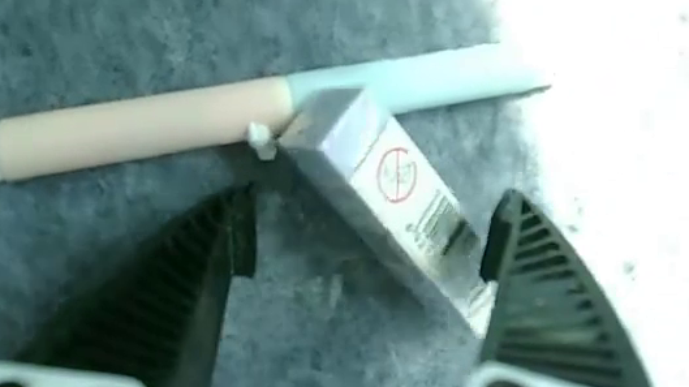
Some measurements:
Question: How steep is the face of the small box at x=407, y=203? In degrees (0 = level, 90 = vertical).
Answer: 20 degrees

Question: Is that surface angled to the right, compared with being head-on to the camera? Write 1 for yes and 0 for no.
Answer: 1

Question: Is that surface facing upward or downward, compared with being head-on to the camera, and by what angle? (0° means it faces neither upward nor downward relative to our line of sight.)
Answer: 8 degrees down

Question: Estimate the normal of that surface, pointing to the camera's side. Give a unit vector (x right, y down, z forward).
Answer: (0.58, 0.10, -0.81)

